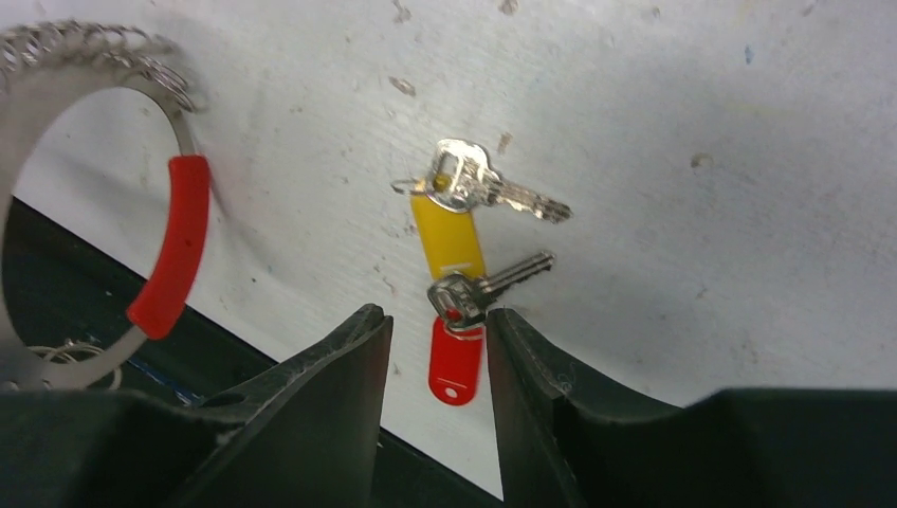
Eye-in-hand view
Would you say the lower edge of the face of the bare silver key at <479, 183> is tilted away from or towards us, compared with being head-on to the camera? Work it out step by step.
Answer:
Normal (right, down, forward): x=-0.30, y=0.31, z=-0.90
Result: away from us
